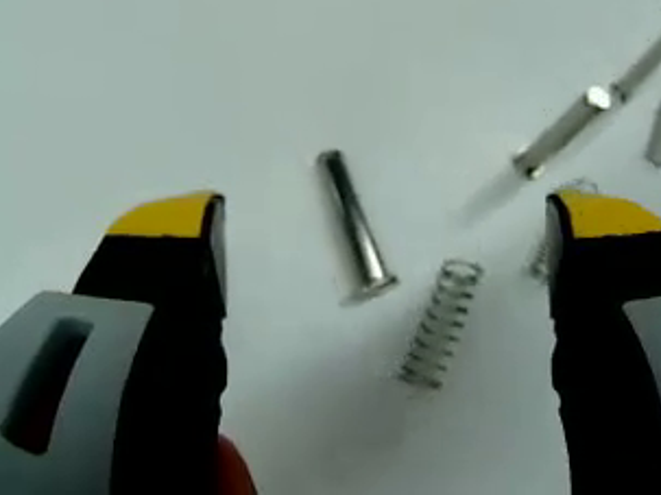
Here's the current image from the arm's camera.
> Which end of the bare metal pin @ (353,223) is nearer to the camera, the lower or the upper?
lower
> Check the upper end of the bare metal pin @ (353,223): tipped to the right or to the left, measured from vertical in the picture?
left
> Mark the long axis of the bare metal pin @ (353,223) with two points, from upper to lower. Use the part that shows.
(329,151) and (380,295)
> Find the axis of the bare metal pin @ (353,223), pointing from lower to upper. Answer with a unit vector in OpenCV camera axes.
x=-0.29, y=-0.95, z=0.11
